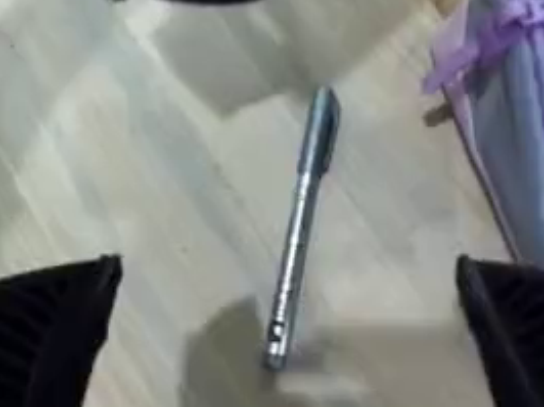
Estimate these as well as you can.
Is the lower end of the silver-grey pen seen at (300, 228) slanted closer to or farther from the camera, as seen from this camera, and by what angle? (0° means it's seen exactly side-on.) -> 1° closer to the camera
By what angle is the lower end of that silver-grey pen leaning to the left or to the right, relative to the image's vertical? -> 11° to the left
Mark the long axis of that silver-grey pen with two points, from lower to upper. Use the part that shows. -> (272, 369) and (328, 88)
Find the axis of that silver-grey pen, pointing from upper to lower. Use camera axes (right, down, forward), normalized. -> [-0.19, 0.98, -0.05]
